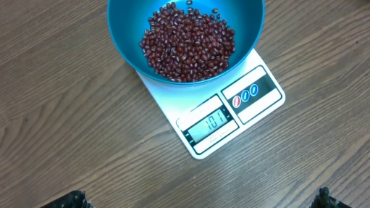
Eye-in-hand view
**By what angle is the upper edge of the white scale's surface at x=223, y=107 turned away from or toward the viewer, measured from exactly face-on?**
6° away from the viewer

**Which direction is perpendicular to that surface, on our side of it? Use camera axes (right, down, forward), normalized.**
[-0.03, -0.11, -0.99]

